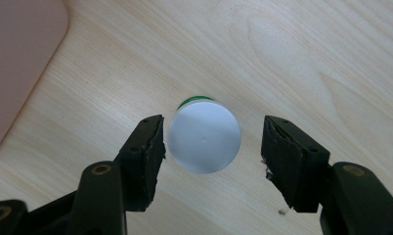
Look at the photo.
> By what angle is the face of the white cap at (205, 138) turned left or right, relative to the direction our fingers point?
Right by 1 degree
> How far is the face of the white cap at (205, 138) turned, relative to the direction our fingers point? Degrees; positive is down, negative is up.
-9
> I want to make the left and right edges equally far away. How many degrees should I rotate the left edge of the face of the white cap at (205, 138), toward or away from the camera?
Turn it away from the camera by 4 degrees
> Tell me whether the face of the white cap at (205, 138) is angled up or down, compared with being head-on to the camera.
Down
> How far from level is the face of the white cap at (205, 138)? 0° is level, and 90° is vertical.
0 degrees
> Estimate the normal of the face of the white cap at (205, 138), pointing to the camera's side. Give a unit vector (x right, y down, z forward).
(0.03, 0.16, -0.99)
